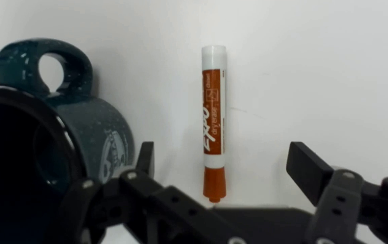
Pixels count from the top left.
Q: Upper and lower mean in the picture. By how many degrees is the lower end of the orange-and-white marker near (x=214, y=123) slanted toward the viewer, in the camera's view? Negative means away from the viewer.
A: -8
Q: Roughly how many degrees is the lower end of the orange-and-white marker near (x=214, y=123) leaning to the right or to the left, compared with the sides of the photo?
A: to the right by 1 degree
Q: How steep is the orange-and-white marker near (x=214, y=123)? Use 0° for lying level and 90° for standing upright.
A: 1 degree
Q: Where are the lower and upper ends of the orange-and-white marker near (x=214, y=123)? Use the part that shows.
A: (x=215, y=202) and (x=213, y=45)
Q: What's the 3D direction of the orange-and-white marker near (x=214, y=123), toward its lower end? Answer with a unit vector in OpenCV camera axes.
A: (0.02, 0.99, 0.11)
